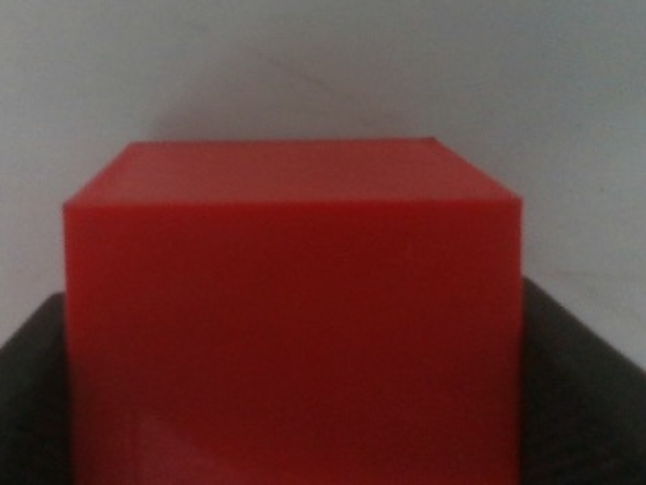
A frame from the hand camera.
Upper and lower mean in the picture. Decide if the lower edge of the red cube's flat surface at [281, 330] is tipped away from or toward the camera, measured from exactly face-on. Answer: Away
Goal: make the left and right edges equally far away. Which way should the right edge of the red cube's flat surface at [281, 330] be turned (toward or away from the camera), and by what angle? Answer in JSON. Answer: {"turn": "toward", "degrees": 3}
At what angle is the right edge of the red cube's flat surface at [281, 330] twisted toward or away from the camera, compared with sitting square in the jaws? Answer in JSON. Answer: {"direction": "away", "degrees": 3}
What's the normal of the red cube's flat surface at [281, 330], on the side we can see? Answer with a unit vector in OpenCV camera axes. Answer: (0.10, 0.17, -0.98)
